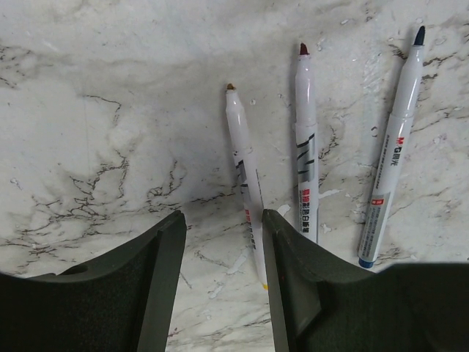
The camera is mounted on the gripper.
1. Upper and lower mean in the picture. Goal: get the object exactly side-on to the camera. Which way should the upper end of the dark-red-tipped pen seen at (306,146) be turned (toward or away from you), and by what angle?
Turn it 28 degrees away from me
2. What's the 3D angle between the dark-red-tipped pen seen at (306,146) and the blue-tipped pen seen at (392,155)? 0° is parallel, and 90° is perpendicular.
5 degrees
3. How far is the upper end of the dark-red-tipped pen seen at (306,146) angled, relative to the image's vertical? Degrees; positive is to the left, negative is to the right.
1
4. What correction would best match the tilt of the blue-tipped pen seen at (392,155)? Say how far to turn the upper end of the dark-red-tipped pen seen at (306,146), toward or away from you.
0 degrees
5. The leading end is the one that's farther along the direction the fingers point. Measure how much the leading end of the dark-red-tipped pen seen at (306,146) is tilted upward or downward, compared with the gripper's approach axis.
70 degrees up
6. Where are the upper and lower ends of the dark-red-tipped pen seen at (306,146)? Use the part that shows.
(303,43) and (308,242)
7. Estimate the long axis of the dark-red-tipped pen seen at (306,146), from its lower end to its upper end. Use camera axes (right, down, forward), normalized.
x=-0.14, y=-0.86, z=-0.49
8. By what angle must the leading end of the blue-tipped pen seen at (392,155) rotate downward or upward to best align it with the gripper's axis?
Turn it 71 degrees down
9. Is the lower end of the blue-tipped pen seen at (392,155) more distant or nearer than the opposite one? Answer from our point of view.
More distant
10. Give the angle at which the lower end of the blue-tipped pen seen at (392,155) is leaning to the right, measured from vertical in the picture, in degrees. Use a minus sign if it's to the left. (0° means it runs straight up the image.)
-14
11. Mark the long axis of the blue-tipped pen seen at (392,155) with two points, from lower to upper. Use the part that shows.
(365,268) and (424,26)
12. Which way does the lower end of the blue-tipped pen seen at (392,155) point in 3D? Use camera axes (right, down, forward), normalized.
x=0.06, y=0.86, z=0.50
